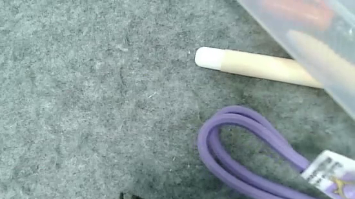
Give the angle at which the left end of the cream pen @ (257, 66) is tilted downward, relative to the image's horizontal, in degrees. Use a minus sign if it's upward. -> -10
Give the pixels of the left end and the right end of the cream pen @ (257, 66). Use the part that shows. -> (195, 55) and (326, 79)
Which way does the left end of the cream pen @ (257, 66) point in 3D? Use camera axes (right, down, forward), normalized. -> x=-0.97, y=-0.21, z=0.11
